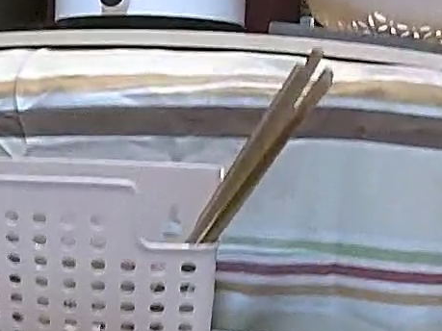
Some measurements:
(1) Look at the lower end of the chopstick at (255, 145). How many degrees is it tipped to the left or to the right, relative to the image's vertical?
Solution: 33° left
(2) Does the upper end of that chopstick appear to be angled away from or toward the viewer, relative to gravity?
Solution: toward
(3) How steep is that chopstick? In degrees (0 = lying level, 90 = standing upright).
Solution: 57°
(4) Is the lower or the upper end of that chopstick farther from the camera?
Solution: lower
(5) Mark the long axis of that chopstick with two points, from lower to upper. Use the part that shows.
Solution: (191, 241) and (317, 48)
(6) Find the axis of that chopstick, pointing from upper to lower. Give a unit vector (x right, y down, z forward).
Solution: [-0.47, 0.74, 0.48]
